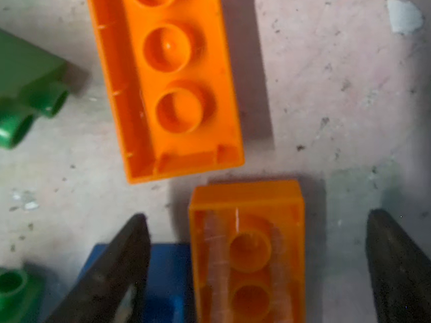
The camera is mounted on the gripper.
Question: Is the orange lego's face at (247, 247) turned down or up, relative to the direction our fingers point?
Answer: up

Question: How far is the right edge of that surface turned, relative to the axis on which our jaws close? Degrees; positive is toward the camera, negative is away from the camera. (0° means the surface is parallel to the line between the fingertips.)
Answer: -3

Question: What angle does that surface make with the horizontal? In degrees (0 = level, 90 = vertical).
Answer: 1 degree

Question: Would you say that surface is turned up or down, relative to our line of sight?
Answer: down

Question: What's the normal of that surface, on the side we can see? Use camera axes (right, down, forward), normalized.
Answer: (-0.05, 0.48, -0.87)

